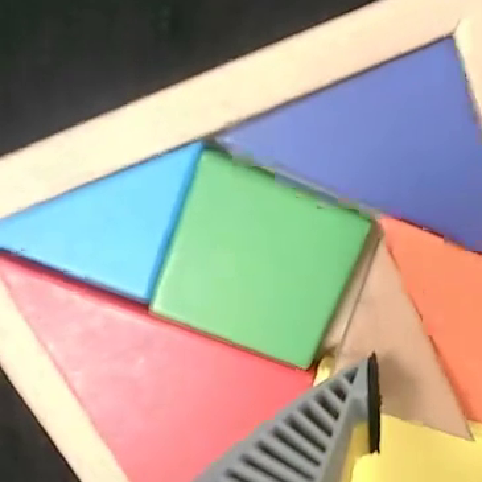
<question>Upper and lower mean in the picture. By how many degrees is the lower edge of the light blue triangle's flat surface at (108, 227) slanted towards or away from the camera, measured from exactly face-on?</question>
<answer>12 degrees away from the camera.</answer>
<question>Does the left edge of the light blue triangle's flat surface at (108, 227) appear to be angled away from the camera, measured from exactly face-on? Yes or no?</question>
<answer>Yes.</answer>
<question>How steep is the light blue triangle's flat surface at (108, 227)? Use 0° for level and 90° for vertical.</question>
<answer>1 degree.</answer>
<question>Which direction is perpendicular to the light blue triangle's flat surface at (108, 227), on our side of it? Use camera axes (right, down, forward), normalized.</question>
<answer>(-0.18, 0.22, -0.96)</answer>
